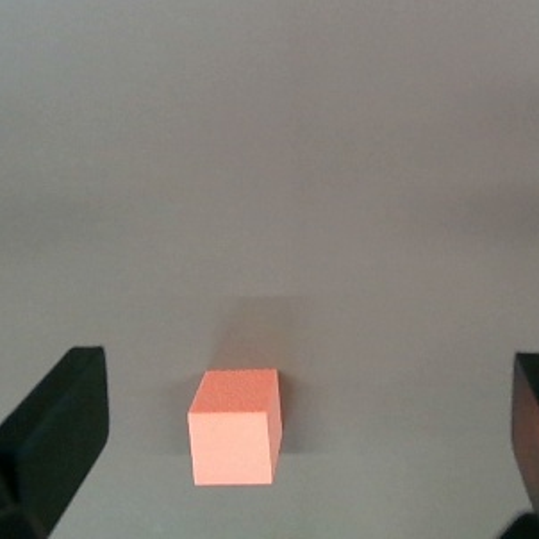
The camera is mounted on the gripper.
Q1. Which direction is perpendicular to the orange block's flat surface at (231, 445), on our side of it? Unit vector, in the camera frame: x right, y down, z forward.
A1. [-0.13, 0.38, -0.92]

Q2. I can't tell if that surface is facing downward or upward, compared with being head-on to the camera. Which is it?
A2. down

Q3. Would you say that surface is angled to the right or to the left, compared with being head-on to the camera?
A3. left

